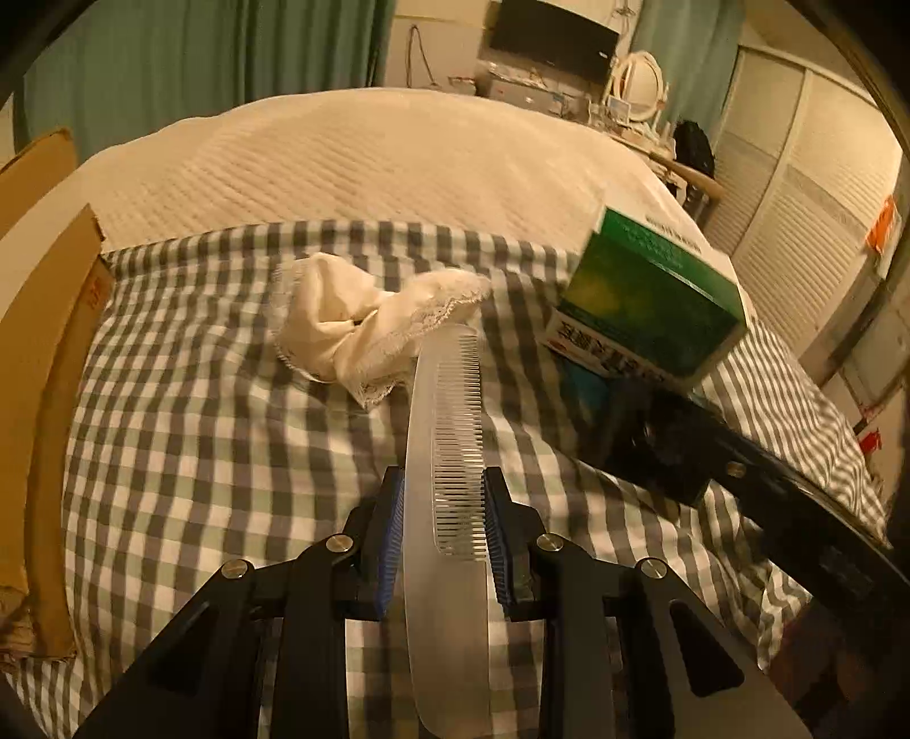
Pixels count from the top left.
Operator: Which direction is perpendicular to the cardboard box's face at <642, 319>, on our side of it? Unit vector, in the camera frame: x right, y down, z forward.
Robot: [-0.45, 0.58, -0.68]
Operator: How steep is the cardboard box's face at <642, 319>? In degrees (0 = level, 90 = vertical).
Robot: 86°
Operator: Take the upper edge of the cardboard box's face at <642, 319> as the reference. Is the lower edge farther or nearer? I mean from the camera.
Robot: farther
